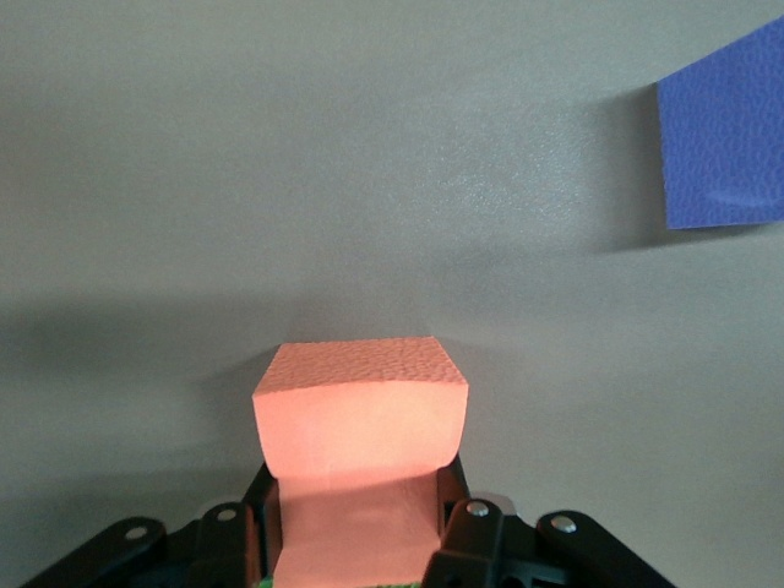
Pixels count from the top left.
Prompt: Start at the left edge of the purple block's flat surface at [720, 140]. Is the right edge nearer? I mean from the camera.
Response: yep

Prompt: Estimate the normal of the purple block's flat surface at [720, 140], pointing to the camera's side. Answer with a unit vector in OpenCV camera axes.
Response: x=-0.99, y=0.16, z=-0.06

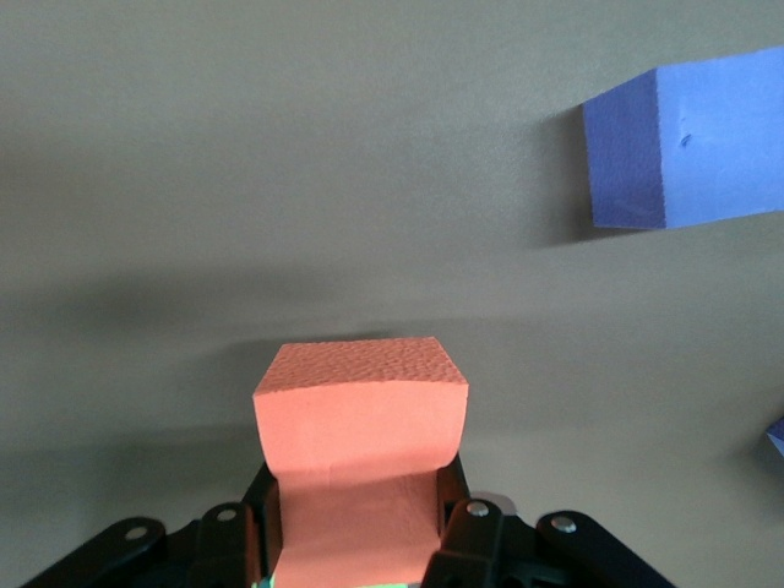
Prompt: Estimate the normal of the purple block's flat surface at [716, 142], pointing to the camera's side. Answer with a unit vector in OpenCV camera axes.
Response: x=0.05, y=0.16, z=-0.99

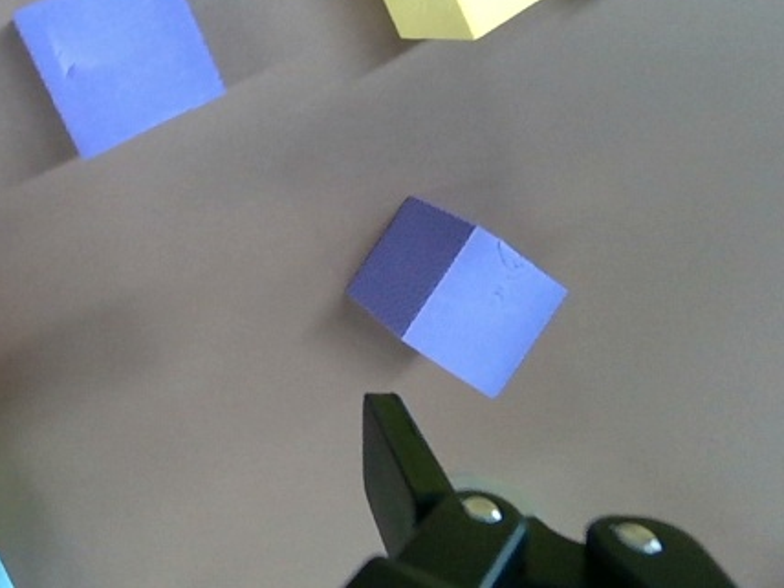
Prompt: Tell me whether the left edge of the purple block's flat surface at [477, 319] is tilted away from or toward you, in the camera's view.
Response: toward me

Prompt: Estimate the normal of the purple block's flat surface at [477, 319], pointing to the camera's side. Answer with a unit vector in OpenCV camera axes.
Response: x=0.44, y=0.33, z=-0.83

